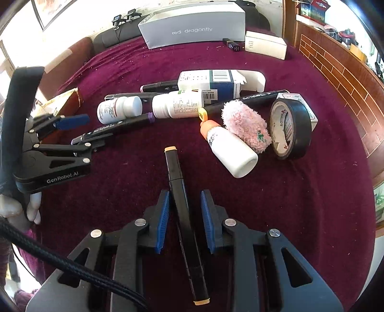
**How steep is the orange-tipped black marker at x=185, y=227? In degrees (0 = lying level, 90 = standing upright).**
2 deg

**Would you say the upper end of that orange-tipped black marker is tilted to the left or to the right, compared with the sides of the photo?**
to the left

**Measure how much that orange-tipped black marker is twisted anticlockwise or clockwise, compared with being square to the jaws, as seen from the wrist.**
16 deg anticlockwise

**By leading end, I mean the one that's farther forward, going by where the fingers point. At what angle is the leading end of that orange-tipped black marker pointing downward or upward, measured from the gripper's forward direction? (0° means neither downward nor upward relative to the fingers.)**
46 deg upward

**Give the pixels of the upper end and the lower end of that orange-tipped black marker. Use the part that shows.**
x=170, y=146 and x=203, y=304

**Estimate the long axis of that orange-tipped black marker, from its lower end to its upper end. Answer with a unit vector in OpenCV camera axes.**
(-0.22, -0.85, 0.48)

